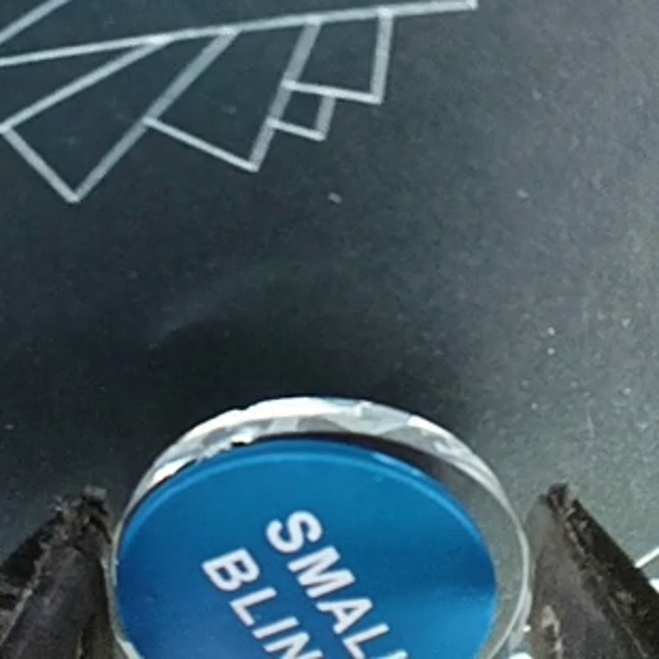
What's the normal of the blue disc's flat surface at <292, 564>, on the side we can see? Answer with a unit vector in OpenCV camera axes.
x=0.01, y=0.25, z=-0.97
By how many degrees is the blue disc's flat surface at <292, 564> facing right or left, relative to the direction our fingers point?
1° right
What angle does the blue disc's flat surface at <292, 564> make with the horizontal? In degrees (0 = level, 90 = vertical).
6°
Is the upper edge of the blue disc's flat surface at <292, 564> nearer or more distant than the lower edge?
nearer
